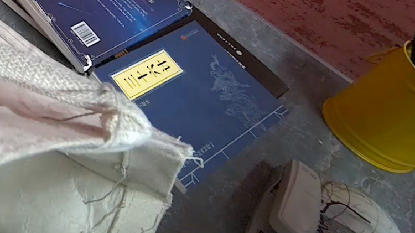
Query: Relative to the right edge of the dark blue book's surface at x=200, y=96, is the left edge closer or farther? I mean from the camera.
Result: Closer
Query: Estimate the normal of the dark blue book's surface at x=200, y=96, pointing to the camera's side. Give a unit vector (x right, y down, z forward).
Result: x=0.56, y=-0.46, z=-0.69
